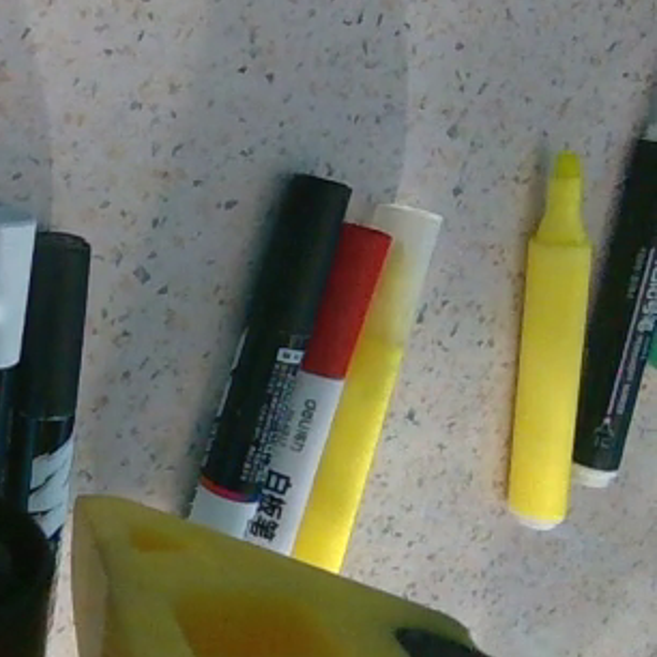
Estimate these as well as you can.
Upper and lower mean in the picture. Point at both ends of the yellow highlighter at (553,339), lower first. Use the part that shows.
(536,528) and (569,153)

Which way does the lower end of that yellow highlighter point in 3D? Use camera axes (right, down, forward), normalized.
(-0.02, 0.91, 0.42)

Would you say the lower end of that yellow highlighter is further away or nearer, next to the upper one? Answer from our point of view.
Further away

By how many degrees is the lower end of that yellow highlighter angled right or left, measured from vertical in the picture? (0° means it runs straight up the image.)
5 degrees left

